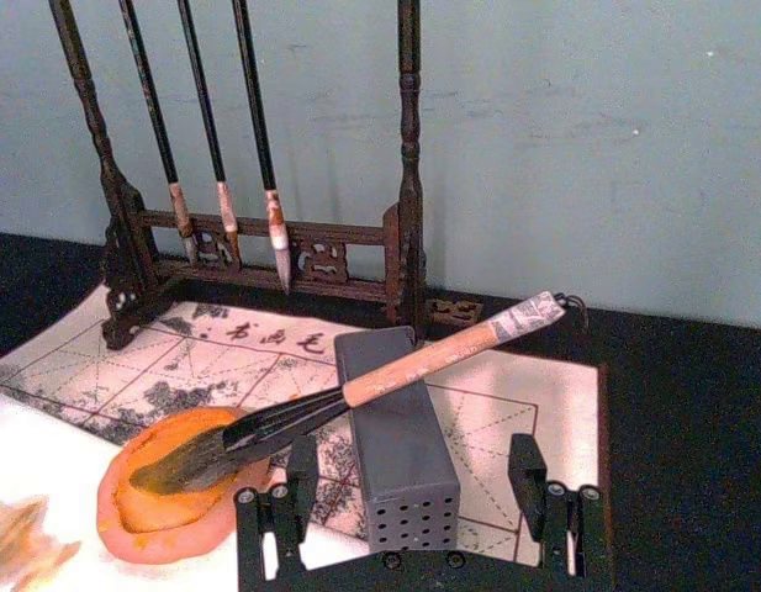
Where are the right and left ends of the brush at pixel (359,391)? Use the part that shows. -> (560,301) and (134,490)
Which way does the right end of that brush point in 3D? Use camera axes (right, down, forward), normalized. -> x=0.88, y=-0.43, z=-0.20
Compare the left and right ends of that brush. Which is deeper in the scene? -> left
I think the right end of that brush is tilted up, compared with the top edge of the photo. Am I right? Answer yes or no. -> yes
